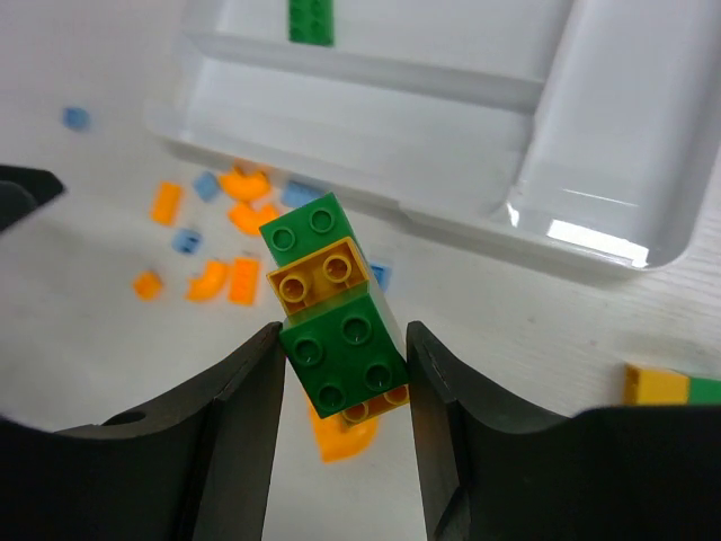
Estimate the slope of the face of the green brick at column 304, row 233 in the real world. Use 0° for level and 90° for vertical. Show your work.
Normal (right, down, forward): (-0.05, -0.08, -1.00)
Up: (-0.36, -0.08, -0.93)
Result: 18°
